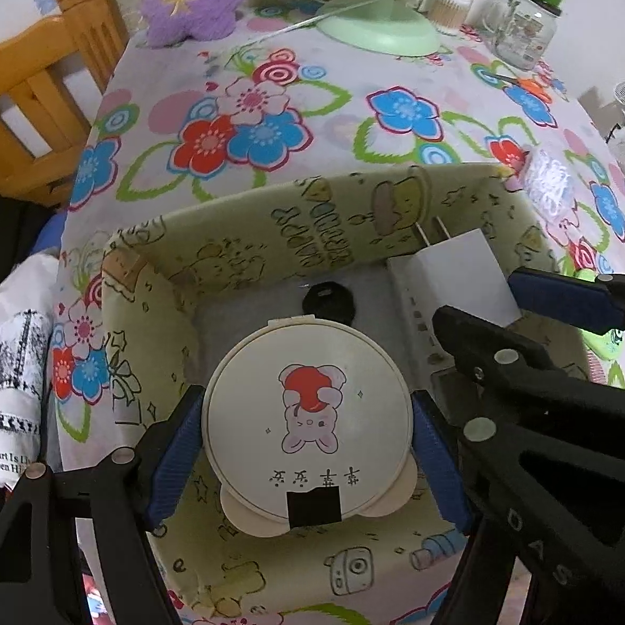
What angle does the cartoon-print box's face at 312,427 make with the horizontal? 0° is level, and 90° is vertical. 7 degrees
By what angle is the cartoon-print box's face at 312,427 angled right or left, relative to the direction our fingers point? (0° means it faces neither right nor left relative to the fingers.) Right by 2 degrees
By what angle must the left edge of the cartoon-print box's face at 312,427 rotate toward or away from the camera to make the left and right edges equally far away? Turn it away from the camera by 4 degrees
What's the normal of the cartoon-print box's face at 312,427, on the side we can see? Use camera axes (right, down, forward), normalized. [0.06, -0.37, -0.93]
